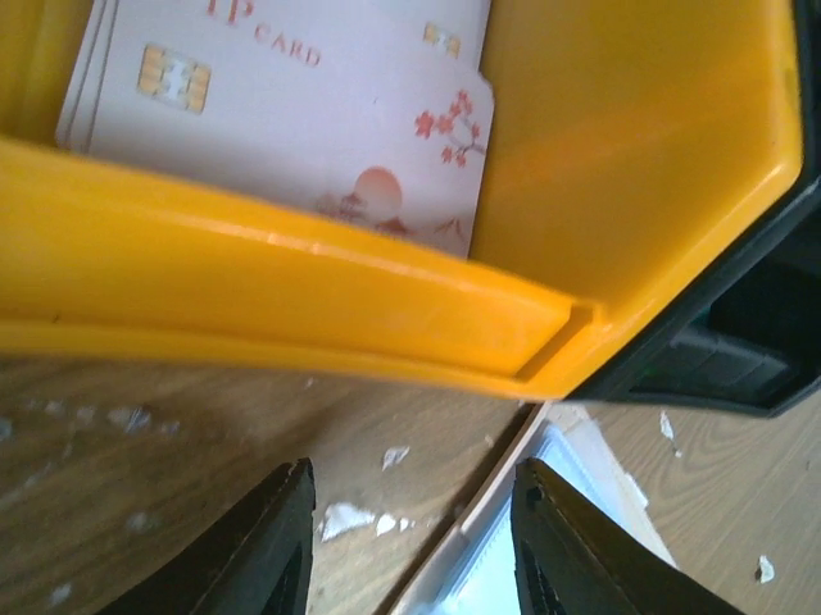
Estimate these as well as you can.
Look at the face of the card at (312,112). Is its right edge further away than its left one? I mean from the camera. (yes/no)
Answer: Yes.
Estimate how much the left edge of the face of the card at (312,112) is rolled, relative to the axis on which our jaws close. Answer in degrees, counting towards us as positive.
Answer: 32
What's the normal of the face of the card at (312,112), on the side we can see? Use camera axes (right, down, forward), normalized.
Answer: [0.53, 0.05, -0.85]
